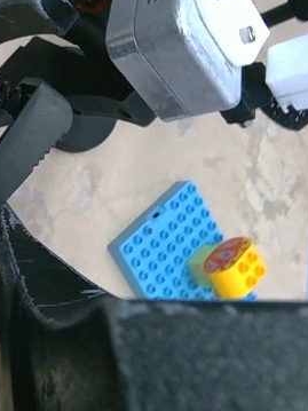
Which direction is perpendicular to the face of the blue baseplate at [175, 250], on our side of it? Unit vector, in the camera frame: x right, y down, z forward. (0.69, -0.06, -0.72)
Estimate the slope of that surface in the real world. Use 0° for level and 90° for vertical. 2°.
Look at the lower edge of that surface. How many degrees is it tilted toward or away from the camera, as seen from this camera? 0°.
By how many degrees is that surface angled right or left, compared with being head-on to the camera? Right by 46°.
